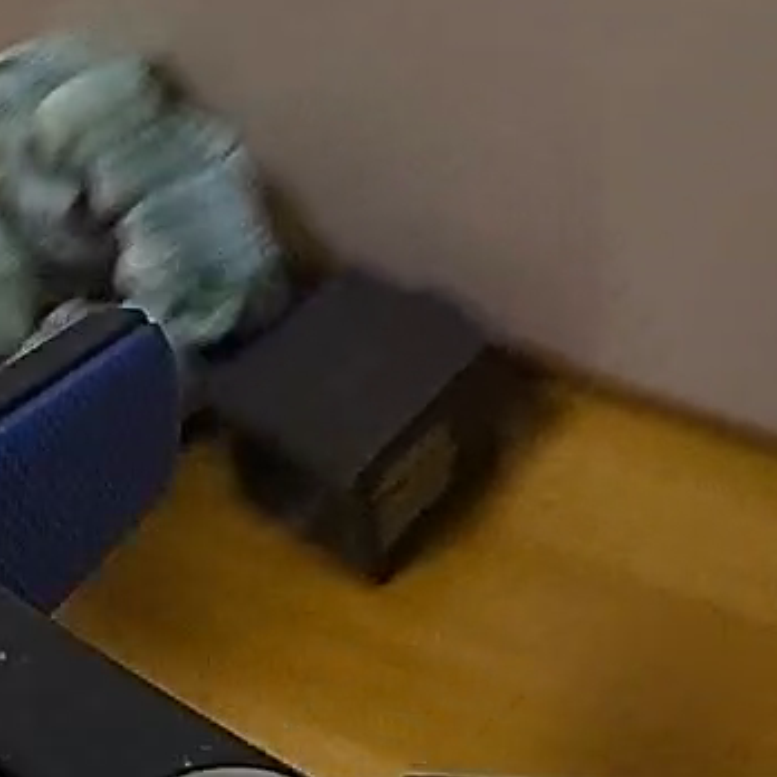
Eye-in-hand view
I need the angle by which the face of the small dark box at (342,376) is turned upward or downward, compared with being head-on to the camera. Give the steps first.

Normal (right, down, forward): x=-0.06, y=-0.63, z=-0.77
Result: 40 degrees up.

